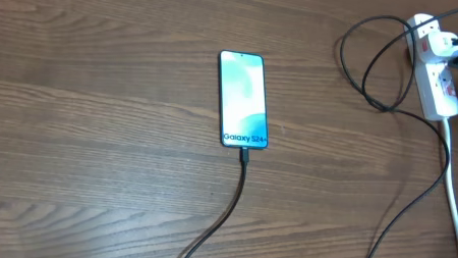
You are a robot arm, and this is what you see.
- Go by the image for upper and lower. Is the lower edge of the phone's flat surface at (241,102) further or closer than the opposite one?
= closer
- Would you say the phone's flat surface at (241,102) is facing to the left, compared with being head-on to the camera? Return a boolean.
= false
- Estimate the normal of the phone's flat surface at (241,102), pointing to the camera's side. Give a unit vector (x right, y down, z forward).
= x=0.39, y=-0.33, z=-0.86
